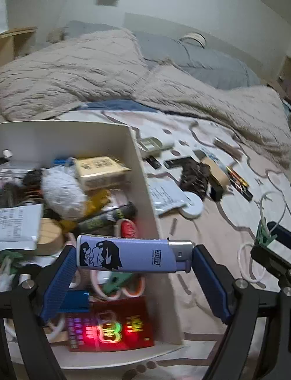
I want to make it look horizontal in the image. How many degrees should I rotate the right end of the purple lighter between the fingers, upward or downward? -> Turn it 2° up
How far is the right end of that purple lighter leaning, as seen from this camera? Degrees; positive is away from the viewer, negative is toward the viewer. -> 1
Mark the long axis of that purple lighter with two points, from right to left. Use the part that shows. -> 193,257 and 75,252
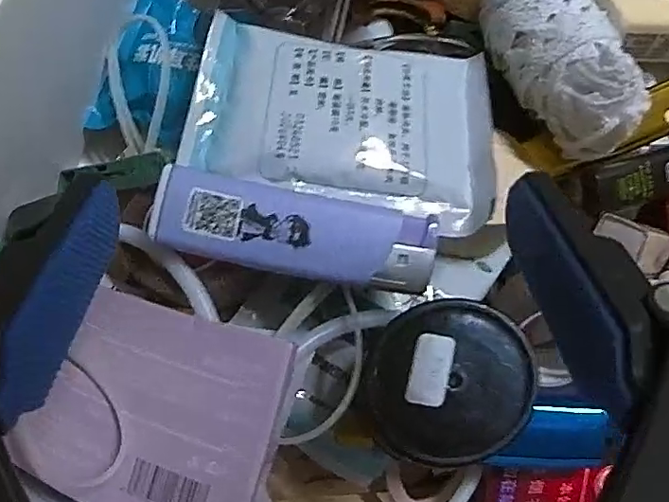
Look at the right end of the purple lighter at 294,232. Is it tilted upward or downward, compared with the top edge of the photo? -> Down
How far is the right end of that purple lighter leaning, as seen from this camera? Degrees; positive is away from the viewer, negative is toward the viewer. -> 3
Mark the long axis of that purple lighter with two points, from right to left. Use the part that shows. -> 436,255 and 153,201
